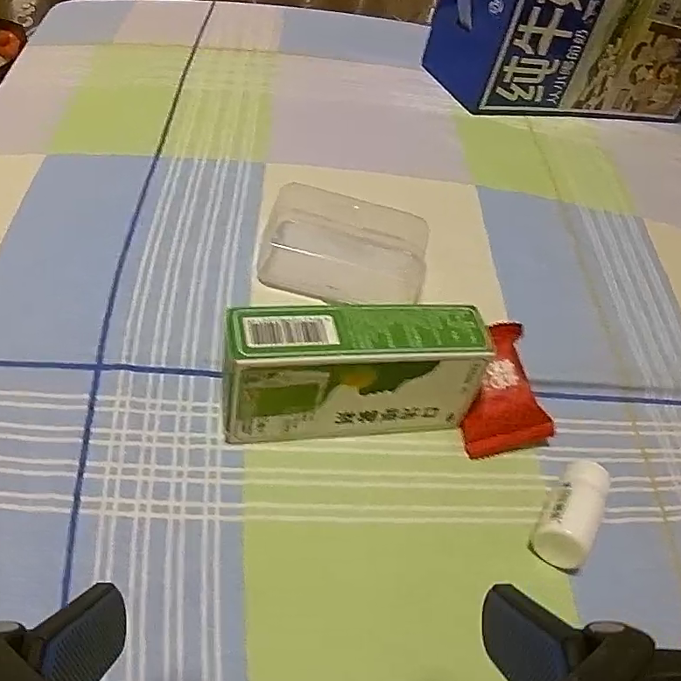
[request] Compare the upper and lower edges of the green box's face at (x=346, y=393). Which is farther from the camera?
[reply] lower
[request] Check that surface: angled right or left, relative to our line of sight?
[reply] right
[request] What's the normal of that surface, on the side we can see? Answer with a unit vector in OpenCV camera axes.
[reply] x=0.22, y=0.71, z=-0.68
